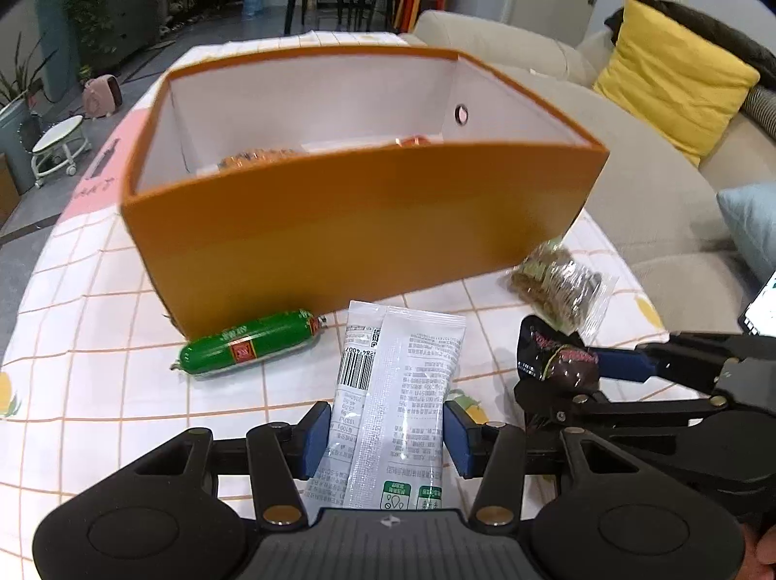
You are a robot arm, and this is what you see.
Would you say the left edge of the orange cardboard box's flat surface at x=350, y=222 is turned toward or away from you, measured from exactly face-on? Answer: Toward me.
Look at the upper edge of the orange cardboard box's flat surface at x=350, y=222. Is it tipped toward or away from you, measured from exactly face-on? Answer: Toward me.
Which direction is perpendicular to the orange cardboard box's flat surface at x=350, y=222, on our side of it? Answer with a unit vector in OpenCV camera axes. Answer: [0.38, 0.74, -0.55]
